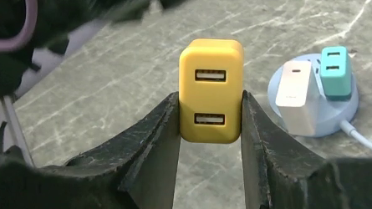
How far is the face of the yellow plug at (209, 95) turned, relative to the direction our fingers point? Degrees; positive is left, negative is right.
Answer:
-1
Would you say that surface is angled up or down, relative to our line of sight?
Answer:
Down.
